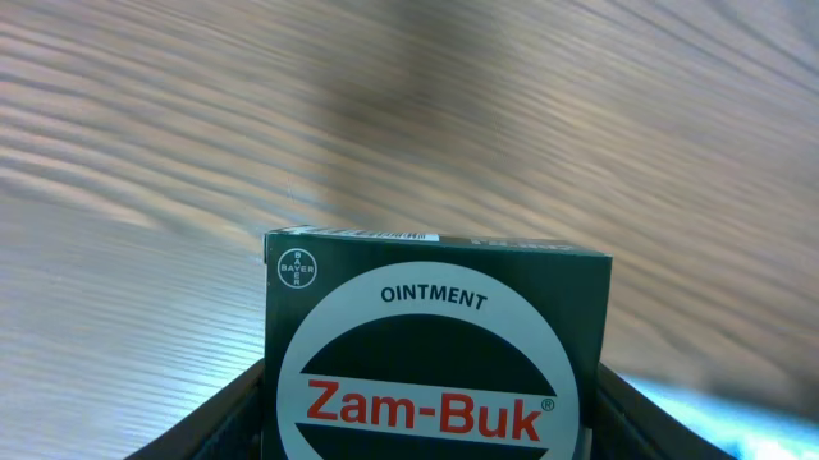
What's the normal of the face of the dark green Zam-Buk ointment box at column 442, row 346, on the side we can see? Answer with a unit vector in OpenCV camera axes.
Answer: x=-0.06, y=0.02, z=-1.00
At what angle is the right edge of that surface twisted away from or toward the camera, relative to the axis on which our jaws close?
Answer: 3 deg toward
